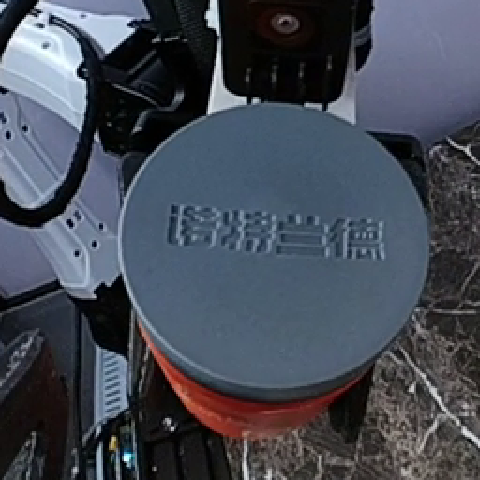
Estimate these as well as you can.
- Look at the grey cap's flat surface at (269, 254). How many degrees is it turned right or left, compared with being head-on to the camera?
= right by 2°
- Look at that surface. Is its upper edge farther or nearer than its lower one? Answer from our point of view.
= farther
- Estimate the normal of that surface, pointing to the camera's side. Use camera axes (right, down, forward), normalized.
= (0.00, -0.33, -0.94)
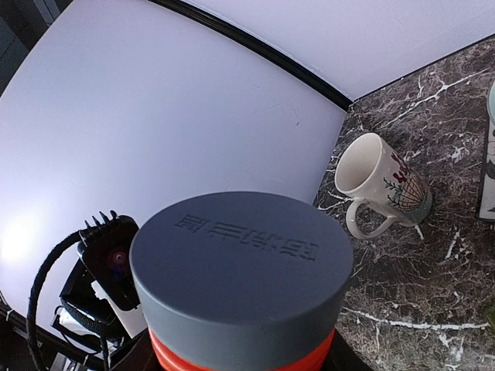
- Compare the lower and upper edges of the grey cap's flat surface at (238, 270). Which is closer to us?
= the lower edge
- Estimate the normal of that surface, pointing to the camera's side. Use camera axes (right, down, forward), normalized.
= (0.02, -0.87, -0.49)
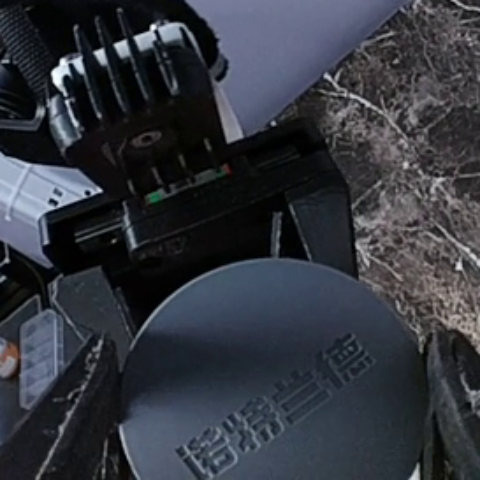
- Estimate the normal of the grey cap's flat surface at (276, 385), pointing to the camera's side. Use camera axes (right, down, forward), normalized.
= (0.00, -0.19, -0.98)
